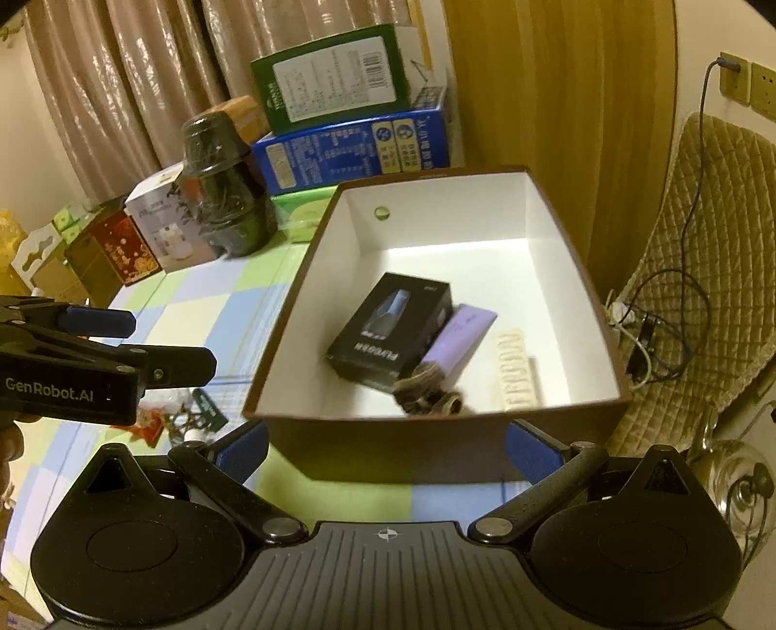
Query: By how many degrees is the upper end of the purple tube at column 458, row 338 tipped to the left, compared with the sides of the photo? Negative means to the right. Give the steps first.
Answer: Ends: upper column 484, row 303; lower column 431, row 372
Result: -37
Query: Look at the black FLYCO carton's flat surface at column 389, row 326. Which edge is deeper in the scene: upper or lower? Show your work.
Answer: Normal (right, down, forward): [-0.19, -0.71, -0.68]
Result: upper
